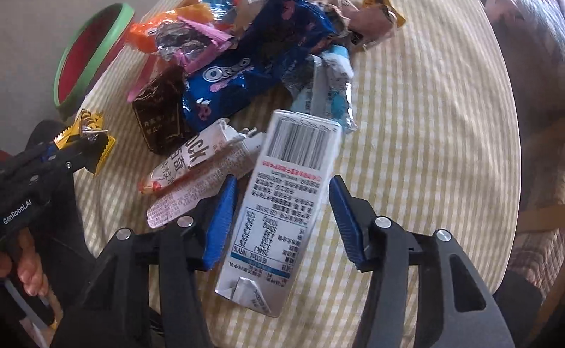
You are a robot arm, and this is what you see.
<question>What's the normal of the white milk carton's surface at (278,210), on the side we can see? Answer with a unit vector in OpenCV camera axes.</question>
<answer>(-0.16, -0.15, -0.98)</answer>
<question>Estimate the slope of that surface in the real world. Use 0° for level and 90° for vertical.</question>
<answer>1°.</answer>
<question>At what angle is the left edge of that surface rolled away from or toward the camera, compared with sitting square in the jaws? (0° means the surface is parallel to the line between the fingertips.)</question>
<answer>Away from the camera by 9°.</answer>
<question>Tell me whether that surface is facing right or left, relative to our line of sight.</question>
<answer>Left.</answer>
